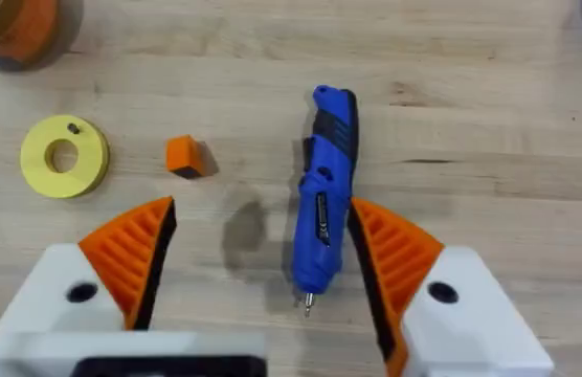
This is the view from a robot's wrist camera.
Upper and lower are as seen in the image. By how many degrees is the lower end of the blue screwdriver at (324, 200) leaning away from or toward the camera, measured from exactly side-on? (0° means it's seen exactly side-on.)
5° toward the camera.
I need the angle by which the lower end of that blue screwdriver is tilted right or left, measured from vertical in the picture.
9° left.
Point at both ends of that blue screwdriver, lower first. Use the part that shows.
(306, 315) and (341, 87)
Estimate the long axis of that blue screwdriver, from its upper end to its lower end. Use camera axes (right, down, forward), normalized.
[-0.16, 0.98, -0.10]
